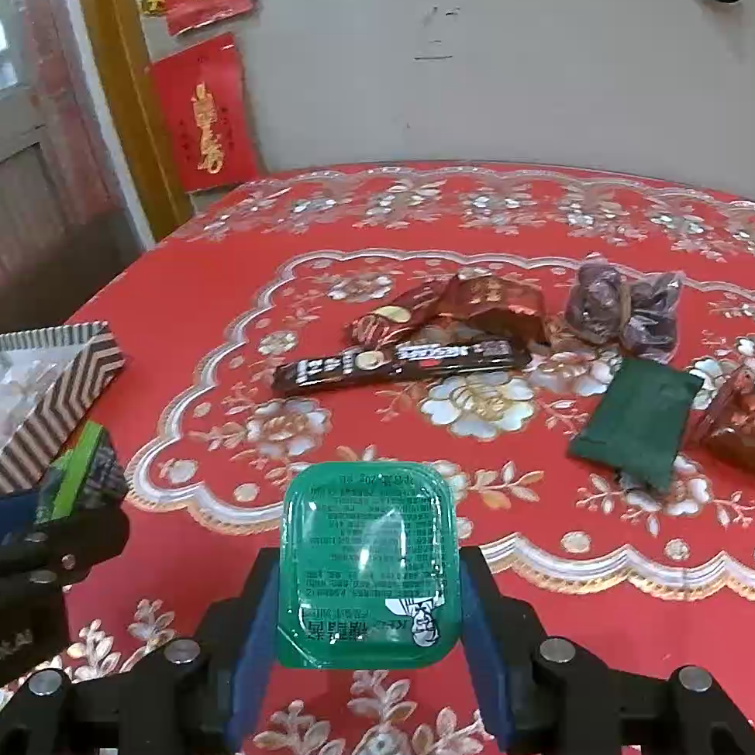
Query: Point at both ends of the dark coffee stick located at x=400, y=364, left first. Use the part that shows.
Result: x=271, y=382 and x=529, y=350
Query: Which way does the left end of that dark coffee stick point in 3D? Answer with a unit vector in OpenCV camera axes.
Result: [-0.99, 0.13, 0.03]
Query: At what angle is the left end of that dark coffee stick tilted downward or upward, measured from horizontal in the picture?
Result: Down by 7°.
